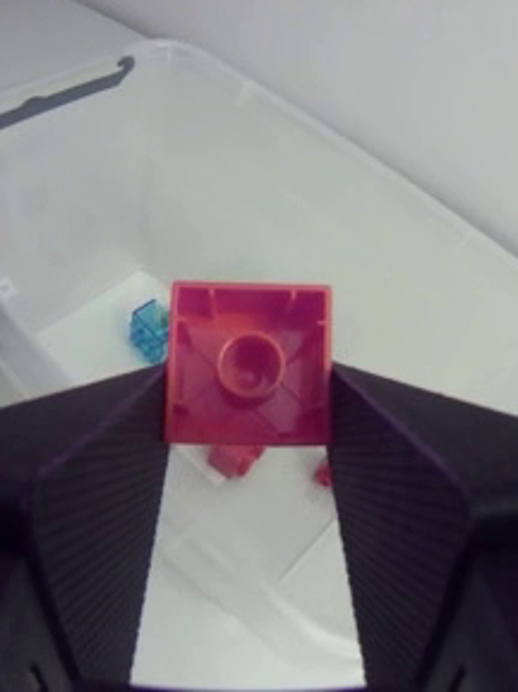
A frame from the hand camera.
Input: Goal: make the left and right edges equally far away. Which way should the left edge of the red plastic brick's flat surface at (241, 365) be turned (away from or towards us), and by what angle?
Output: 0°
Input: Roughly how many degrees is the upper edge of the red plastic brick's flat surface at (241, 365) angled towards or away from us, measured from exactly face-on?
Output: Away from us by 2°
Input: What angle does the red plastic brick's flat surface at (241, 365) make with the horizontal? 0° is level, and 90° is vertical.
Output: 31°
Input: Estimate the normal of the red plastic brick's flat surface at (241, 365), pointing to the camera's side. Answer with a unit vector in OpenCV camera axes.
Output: x=0.03, y=-0.07, z=-1.00
